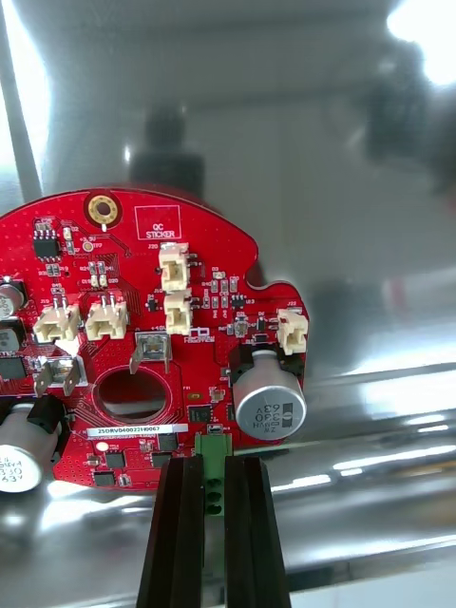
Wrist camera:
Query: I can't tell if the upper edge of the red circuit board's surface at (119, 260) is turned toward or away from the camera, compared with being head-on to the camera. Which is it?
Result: Toward the camera.
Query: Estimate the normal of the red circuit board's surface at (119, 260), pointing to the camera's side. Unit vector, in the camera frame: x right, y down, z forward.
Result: (0.09, 0.42, -0.90)
